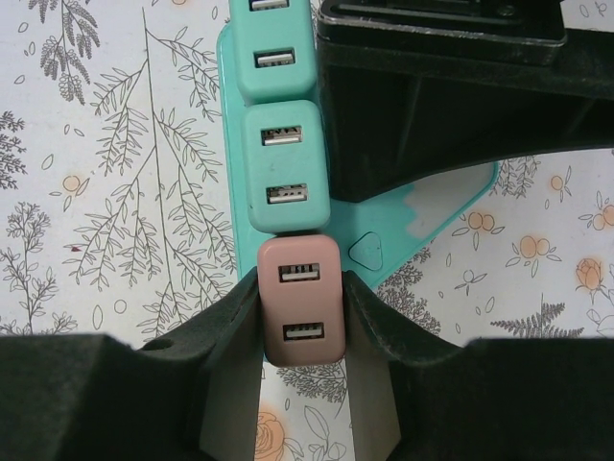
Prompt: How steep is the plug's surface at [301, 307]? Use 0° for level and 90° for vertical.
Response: 7 deg

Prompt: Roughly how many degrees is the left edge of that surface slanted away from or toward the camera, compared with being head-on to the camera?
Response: 3 deg toward

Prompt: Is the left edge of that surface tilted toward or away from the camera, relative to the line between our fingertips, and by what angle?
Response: 4 deg toward

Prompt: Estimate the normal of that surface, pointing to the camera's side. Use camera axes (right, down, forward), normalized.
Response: [0.06, 0.02, -1.00]

